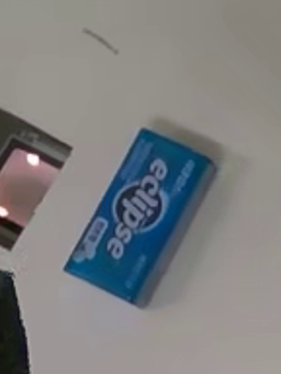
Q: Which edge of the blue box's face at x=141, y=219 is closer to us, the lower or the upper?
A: Lower.
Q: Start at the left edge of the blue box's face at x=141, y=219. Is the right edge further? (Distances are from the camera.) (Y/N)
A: N
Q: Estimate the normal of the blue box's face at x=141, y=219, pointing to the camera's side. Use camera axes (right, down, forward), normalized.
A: [-0.25, -0.29, -0.92]
